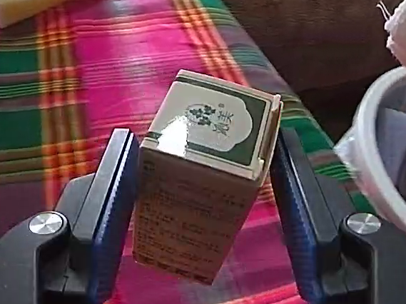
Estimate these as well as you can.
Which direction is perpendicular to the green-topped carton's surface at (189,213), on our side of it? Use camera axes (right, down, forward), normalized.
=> (-0.29, 0.72, -0.63)
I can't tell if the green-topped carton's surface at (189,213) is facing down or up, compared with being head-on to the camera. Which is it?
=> Down
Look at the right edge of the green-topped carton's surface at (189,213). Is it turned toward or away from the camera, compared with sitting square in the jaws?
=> Toward
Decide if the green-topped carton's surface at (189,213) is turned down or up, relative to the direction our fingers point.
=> Down
